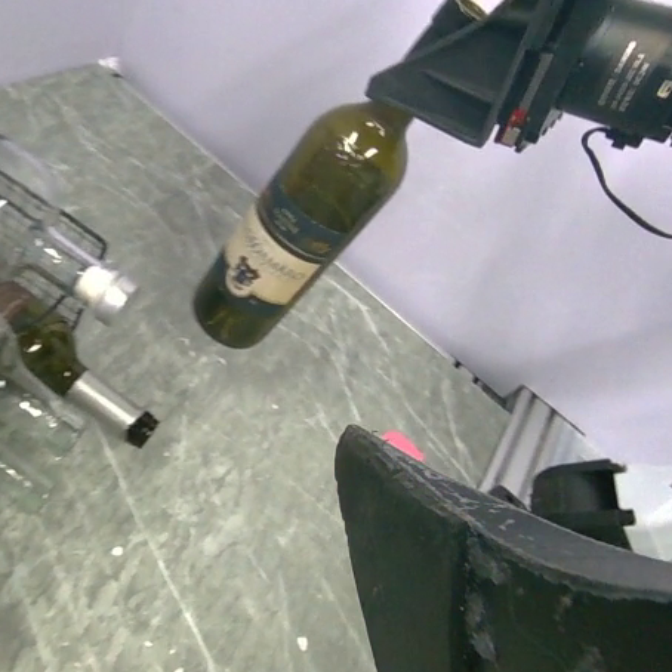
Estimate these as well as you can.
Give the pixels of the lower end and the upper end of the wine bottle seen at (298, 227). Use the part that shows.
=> (211, 337) and (394, 104)
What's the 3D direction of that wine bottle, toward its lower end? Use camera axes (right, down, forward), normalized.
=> (-0.59, 0.59, 0.55)
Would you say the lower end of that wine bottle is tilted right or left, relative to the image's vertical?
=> Left.
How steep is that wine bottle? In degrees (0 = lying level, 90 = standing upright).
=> 86°.
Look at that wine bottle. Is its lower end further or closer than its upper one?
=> Further.
